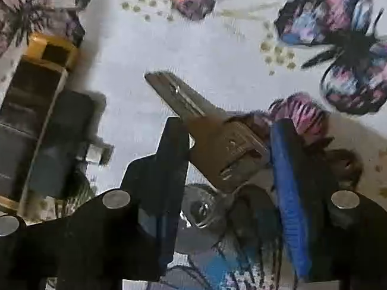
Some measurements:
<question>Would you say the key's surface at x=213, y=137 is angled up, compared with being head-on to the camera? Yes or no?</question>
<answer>yes</answer>
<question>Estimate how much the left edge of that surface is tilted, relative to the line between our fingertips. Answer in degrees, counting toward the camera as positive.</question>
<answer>0</answer>
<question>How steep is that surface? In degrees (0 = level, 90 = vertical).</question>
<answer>3°</answer>
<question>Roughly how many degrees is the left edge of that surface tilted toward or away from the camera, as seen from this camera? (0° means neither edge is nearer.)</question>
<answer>away from the camera by 2°</answer>
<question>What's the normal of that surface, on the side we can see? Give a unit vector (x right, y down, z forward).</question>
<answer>[-0.08, -0.30, -0.95]</answer>
